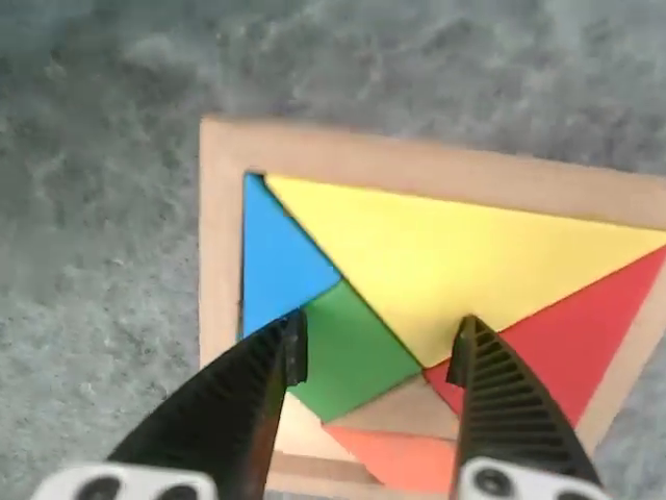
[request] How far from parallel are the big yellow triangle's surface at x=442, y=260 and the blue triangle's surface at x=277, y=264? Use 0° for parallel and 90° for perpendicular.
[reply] 3 deg
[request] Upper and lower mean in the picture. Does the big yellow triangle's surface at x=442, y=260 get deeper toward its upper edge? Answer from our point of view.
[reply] No
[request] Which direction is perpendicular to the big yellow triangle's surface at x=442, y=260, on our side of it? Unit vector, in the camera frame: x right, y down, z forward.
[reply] (-0.03, 0.50, -0.87)
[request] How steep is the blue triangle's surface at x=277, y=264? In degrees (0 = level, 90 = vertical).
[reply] 5 deg
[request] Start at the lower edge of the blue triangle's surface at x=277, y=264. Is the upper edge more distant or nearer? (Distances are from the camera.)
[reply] Nearer
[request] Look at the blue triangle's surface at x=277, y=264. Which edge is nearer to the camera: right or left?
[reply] The right edge
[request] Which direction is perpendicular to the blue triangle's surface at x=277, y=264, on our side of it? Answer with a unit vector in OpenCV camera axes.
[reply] (-0.08, 0.49, -0.87)
